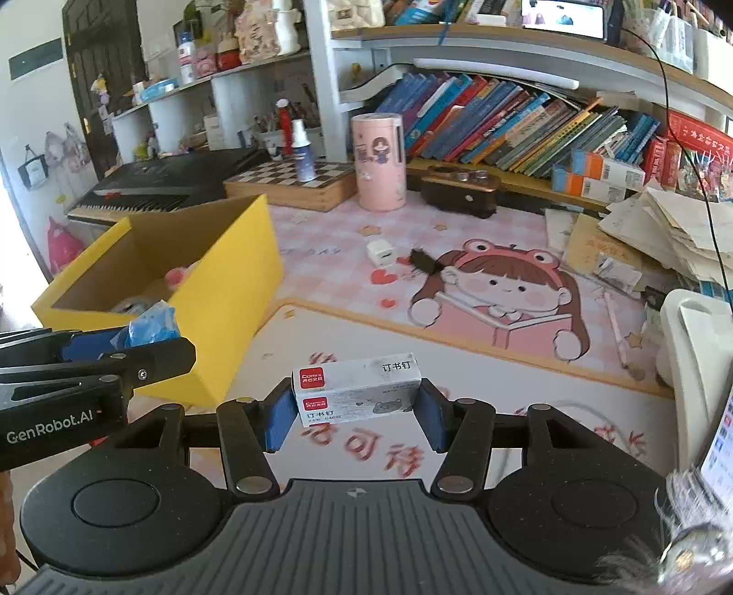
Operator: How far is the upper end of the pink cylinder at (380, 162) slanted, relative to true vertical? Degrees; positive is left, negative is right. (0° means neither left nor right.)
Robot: 1
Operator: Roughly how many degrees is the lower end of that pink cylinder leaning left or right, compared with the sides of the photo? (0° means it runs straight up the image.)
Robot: 5 degrees right
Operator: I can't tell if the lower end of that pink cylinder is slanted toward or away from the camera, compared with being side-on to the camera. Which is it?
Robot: away
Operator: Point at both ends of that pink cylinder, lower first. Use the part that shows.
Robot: (384, 210) and (376, 113)
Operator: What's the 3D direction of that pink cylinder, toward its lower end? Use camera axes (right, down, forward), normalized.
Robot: (0.09, 0.79, 0.60)
